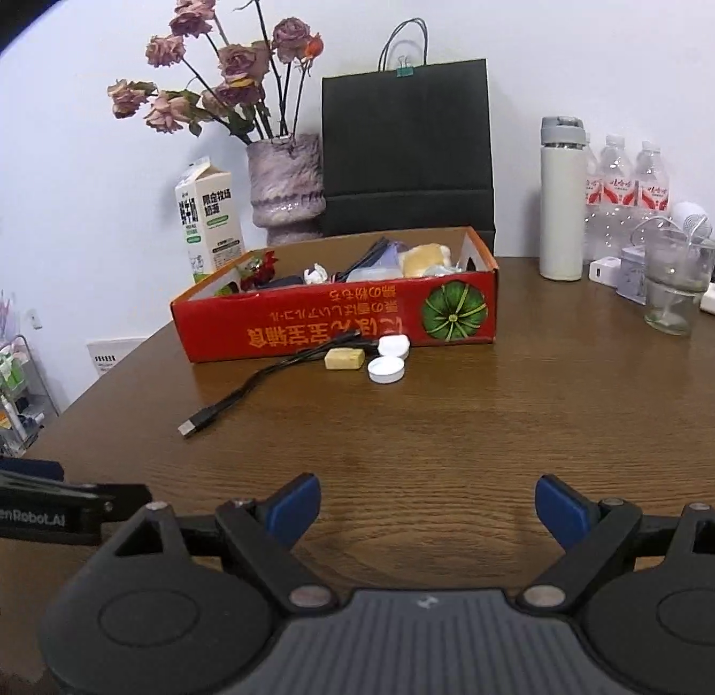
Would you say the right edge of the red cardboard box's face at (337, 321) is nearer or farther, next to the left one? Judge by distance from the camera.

Nearer

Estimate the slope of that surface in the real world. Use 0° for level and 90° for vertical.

87 deg

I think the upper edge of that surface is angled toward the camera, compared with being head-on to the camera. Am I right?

Yes

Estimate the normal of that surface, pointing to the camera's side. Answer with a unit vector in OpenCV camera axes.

[-0.15, 0.51, -0.85]

